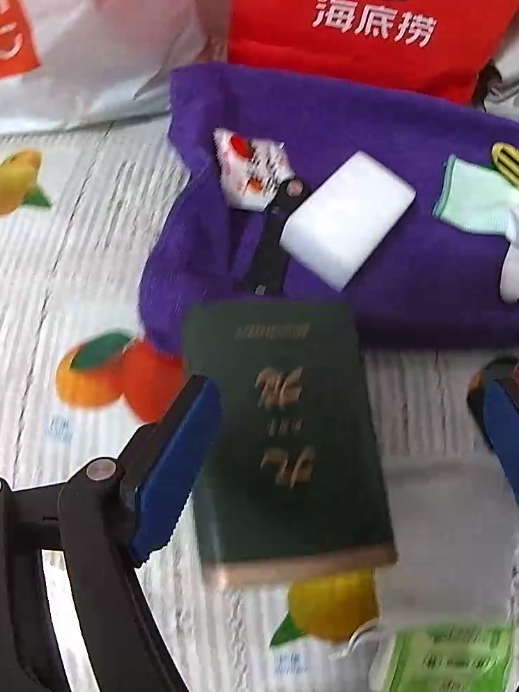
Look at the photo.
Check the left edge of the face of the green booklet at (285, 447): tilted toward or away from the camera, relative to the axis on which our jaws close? toward the camera
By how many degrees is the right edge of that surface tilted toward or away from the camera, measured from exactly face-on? 6 degrees away from the camera
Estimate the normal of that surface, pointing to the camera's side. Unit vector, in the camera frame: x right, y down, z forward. x=0.06, y=-0.34, z=-0.94
